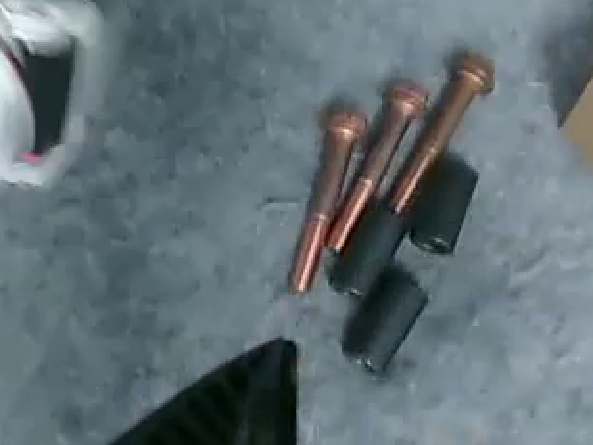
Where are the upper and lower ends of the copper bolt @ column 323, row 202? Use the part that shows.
column 349, row 110 and column 297, row 295
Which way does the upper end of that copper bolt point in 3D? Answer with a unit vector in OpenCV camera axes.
(0.27, -0.94, 0.22)
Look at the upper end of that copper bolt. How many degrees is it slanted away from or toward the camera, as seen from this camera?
Away by 15°
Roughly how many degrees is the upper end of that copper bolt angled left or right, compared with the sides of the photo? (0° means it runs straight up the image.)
Right by 16°
